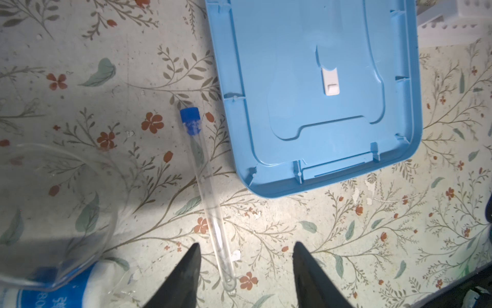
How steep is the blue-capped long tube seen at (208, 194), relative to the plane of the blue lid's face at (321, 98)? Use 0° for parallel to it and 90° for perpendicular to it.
2°

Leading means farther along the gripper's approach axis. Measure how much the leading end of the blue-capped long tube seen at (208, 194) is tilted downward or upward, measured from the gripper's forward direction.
71° upward

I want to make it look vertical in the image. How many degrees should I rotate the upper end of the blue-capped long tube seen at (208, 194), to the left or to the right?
Turn it 14° to the right

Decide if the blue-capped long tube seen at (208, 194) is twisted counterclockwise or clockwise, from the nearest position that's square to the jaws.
Counterclockwise

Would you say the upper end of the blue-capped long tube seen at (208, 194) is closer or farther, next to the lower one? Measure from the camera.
Closer

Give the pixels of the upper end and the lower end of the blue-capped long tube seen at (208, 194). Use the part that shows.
(186, 107) and (232, 295)

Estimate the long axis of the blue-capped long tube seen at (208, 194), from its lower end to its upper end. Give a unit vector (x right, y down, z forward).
x=-0.22, y=-0.97, z=-0.13

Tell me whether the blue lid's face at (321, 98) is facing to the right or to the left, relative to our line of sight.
To the right

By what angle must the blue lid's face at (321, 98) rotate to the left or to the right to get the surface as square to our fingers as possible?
Turn it 17° to the left

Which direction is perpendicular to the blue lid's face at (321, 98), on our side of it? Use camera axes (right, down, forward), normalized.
x=0.28, y=0.04, z=-0.96

